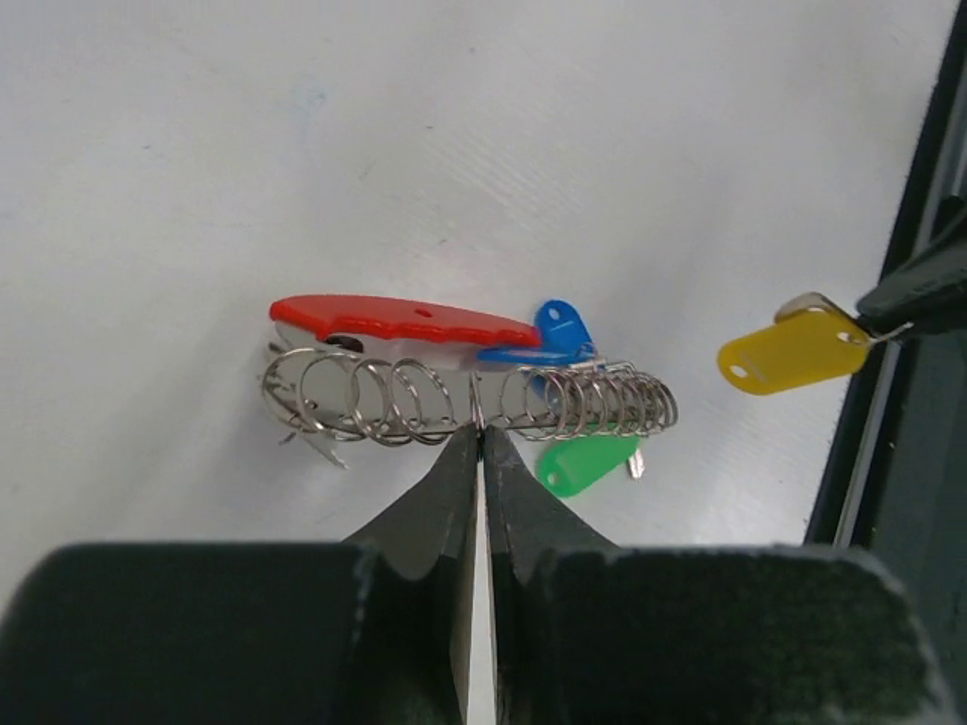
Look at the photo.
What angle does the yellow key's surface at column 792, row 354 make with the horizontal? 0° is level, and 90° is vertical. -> 81 degrees
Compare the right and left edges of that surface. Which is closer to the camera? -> right
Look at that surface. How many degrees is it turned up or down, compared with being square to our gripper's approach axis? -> 2 degrees up
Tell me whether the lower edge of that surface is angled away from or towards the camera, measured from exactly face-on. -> away
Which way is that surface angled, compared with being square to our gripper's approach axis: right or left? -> left
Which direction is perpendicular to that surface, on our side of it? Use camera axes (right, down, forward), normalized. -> (-0.65, 0.57, -0.50)
